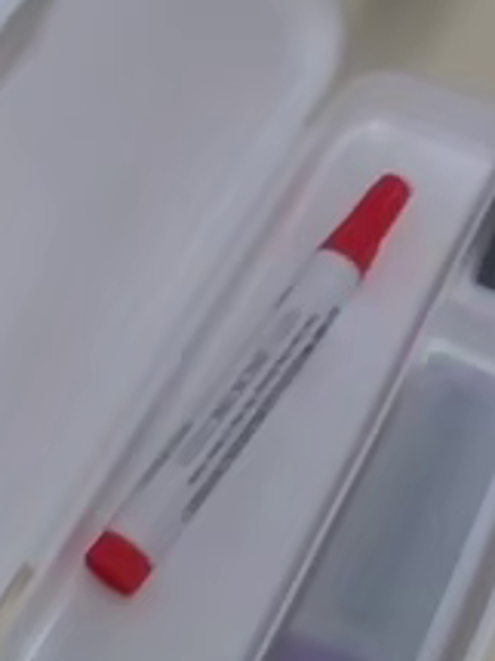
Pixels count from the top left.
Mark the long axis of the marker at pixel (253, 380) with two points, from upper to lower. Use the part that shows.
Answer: (403, 179) and (103, 582)
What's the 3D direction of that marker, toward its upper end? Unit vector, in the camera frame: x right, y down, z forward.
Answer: [0.54, -0.71, 0.45]
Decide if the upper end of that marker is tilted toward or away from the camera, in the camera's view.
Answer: Away from the camera
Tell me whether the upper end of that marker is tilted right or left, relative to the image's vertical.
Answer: Right
